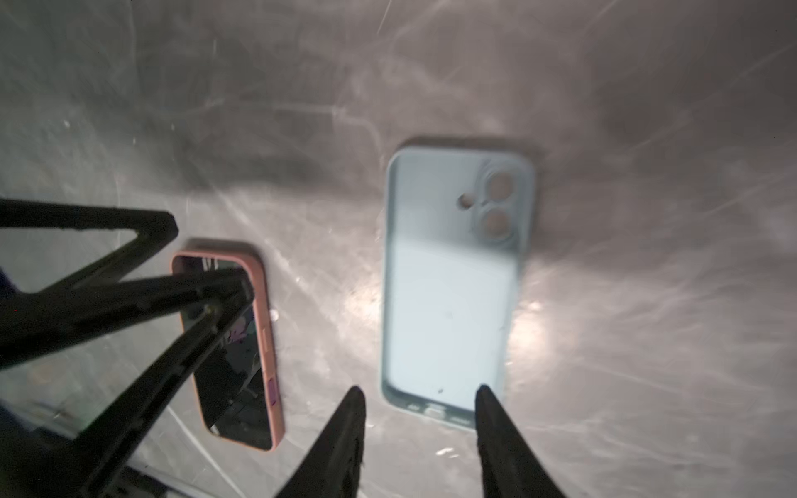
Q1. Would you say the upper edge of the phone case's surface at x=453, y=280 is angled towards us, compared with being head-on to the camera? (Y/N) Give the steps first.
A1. Normal (right, down, forward): [-0.31, 0.24, -0.92]
Result: Y

